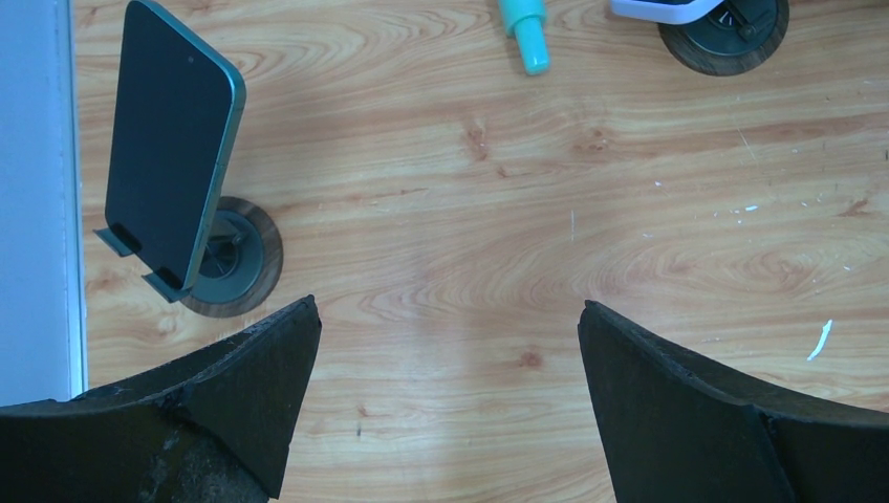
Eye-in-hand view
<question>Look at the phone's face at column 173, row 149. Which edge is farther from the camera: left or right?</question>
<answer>Left</answer>
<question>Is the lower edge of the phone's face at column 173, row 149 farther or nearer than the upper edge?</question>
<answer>Farther</answer>
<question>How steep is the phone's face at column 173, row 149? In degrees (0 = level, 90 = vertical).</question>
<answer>34°</answer>
